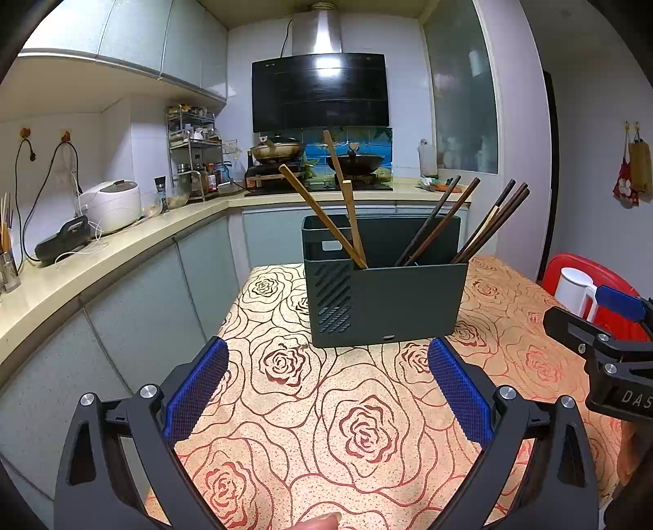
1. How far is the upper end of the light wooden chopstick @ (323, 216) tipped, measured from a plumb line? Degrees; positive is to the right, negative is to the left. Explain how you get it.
Ends: upper (280, 165); lower (365, 269)
Axis, lower to upper (right, down, forward): x=-0.56, y=-0.60, z=-0.58
Up: x=-0.05, y=-0.92, z=-0.38
Result: -33
